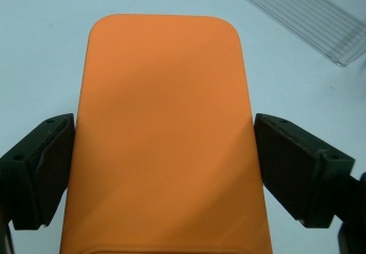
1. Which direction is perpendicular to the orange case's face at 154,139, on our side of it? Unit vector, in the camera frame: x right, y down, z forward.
[0.17, -0.33, -0.93]
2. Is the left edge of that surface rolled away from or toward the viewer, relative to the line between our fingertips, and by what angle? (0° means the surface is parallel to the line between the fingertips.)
2 degrees toward
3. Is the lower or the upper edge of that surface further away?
Upper
